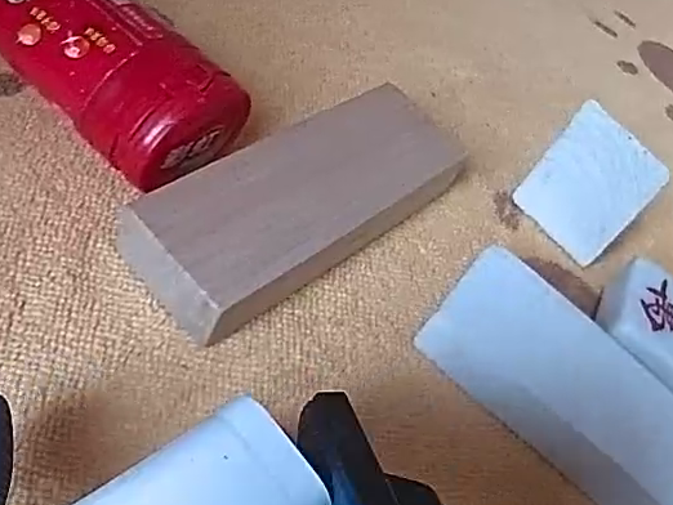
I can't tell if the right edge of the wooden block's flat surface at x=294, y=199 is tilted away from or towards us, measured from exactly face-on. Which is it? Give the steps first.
Normal (right, down, forward): (0.39, -0.57, -0.72)
Result: away from us

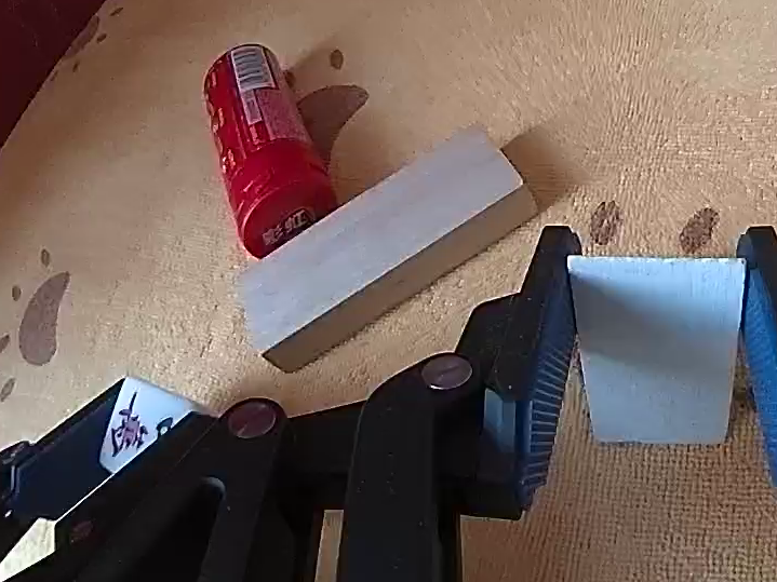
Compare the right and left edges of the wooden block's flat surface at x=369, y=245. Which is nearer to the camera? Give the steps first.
Normal (right, down, forward): (-0.44, -0.41, -0.80)
Result: the right edge

